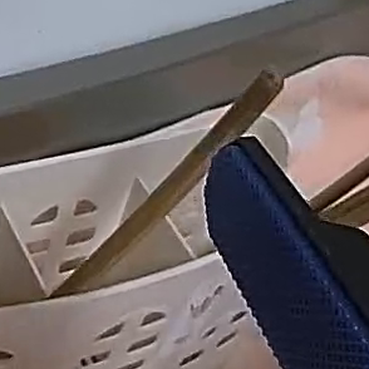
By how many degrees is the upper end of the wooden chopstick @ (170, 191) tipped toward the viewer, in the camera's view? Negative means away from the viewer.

31

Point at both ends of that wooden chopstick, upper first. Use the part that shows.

(275, 72) and (57, 303)

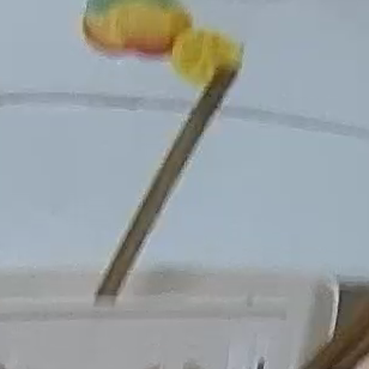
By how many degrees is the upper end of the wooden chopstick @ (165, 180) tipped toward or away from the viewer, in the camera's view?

Toward by 3 deg

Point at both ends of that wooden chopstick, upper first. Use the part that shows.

(229, 65) and (104, 300)

